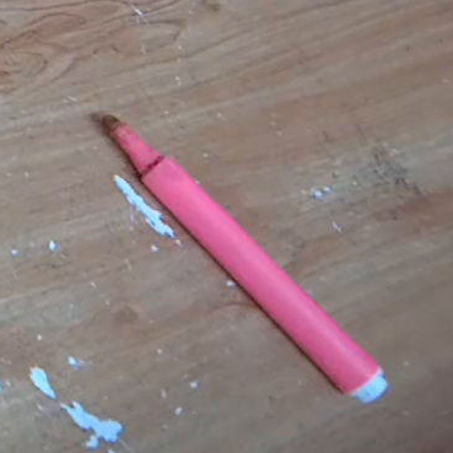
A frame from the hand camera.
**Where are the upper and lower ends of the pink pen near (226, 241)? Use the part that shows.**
(102, 116) and (379, 396)

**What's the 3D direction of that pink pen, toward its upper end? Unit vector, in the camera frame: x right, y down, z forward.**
x=-0.69, y=-0.72, z=-0.09

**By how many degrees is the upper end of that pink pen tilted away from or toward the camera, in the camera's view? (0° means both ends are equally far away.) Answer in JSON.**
{"direction": "toward", "degrees": 6}

